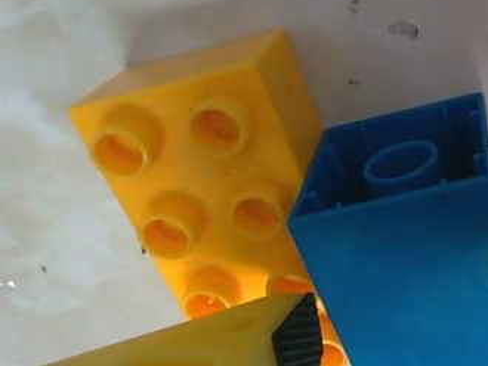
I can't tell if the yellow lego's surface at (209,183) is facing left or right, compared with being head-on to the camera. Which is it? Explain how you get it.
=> Normal (right, down, forward): [-0.31, 0.47, -0.82]
Result: Left.
